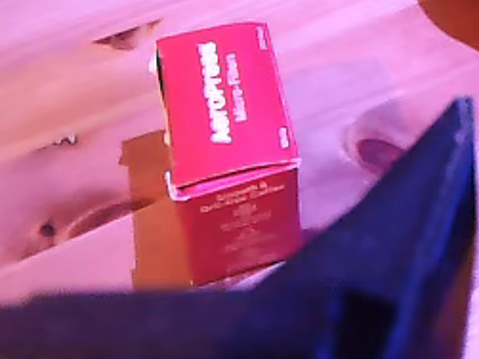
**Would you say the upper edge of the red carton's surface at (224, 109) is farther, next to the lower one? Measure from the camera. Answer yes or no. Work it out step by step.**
Normal (right, down, forward): [-0.02, -0.56, -0.83]
Result: yes

